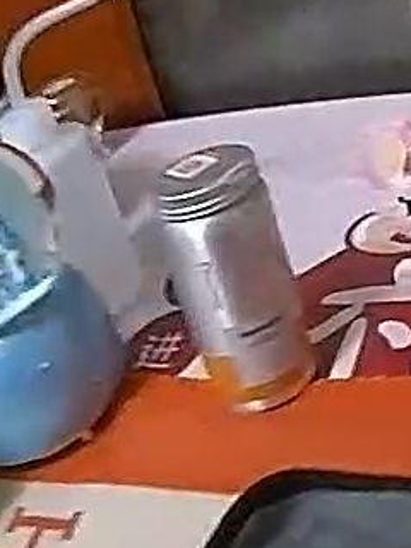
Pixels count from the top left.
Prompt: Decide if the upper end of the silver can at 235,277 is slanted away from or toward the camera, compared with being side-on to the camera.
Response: Toward

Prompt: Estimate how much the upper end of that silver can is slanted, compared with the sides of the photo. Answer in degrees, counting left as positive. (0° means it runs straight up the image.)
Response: 16

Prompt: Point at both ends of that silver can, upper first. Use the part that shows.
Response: 200,148 and 275,406

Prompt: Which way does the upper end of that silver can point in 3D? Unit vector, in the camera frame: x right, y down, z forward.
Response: (-0.30, -0.88, -0.38)

